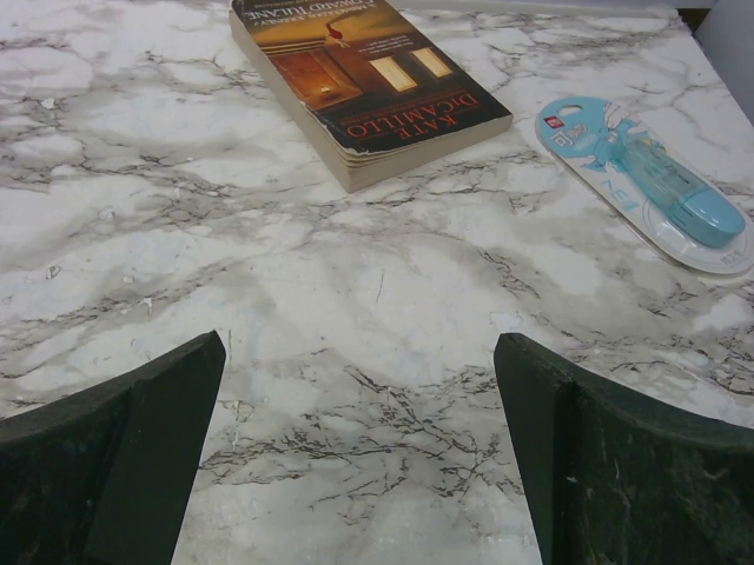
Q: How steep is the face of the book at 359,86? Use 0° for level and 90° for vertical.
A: 4 degrees
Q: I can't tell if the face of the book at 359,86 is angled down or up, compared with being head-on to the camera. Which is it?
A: Up
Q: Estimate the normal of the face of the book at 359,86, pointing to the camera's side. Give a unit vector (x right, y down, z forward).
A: x=0.10, y=-0.57, z=-0.82
